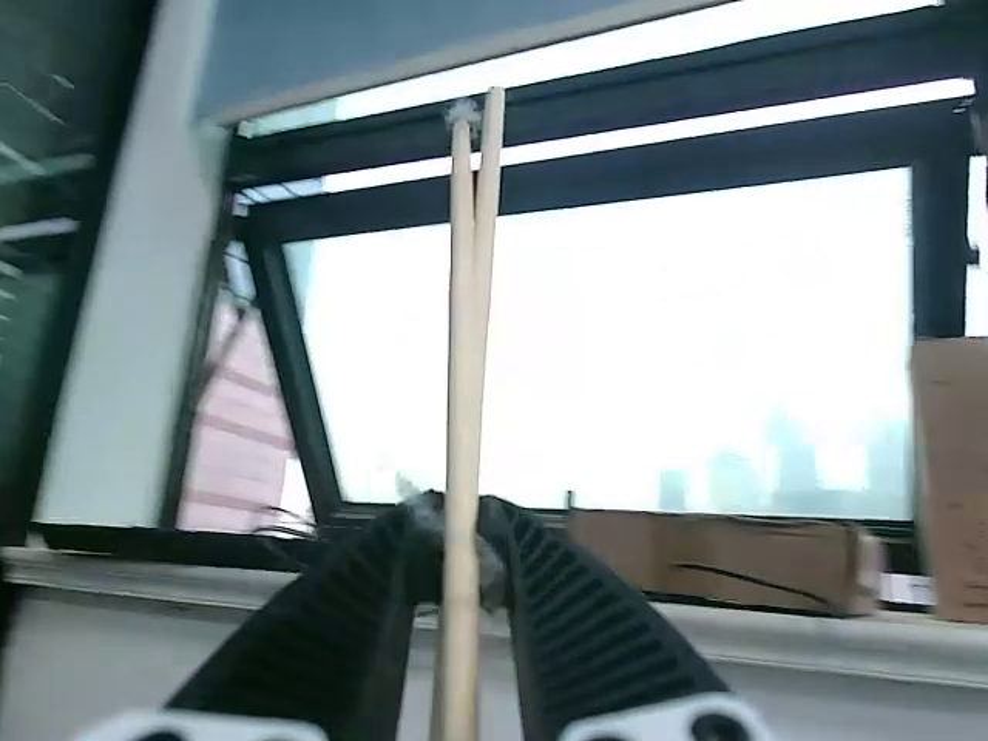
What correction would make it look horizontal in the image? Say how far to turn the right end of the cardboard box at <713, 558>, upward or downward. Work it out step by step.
Ends: right <881, 586>; left <565, 533>
Result: turn it 9 deg upward
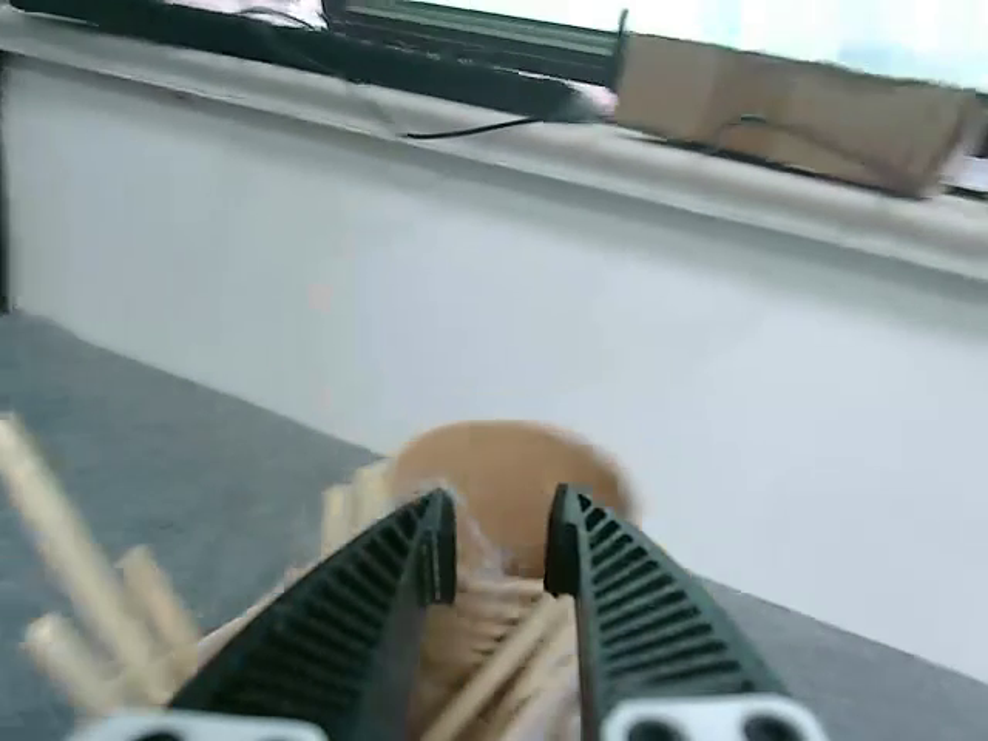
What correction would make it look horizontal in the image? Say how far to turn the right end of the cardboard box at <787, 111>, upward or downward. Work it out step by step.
Ends: right <972, 159>; left <621, 69>
Result: turn it 14 deg upward
